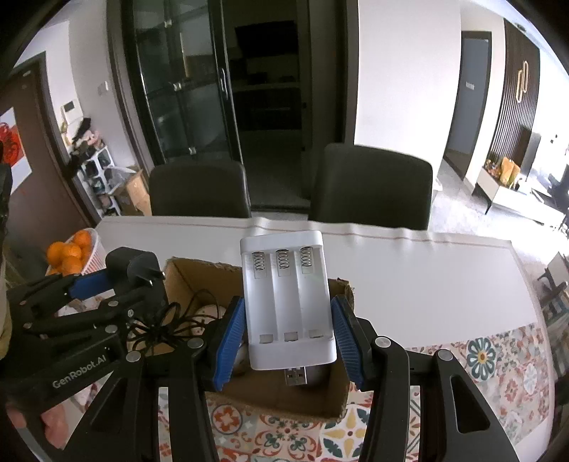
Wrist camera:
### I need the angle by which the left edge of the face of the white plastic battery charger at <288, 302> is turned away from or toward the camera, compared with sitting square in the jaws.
Away by 2 degrees.

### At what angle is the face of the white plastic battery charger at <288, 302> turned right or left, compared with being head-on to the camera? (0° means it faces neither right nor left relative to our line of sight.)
Left by 2 degrees.

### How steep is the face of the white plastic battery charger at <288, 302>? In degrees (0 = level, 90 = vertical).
26 degrees.

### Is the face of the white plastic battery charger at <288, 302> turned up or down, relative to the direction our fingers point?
Up.

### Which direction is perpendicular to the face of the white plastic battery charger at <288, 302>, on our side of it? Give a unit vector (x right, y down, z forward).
x=-0.05, y=-0.33, z=-0.94

